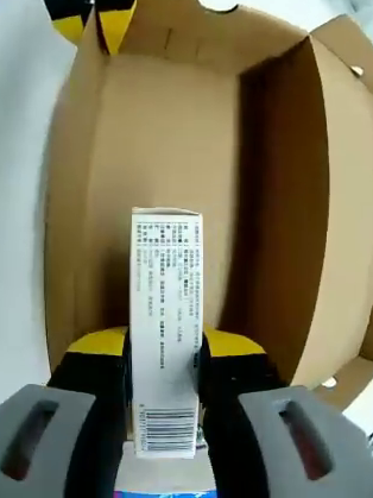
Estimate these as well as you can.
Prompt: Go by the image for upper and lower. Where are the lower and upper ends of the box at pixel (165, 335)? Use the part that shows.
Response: (165, 459) and (163, 208)

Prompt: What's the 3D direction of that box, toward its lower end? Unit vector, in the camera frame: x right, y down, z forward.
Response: x=0.03, y=1.00, z=-0.03

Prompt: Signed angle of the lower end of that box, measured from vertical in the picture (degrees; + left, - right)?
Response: -1

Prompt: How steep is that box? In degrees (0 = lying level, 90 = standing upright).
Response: 10°

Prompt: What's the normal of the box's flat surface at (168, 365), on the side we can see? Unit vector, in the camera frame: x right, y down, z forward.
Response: x=0.14, y=-0.07, z=-0.99

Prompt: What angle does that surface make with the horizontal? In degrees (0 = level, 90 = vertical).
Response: 13°

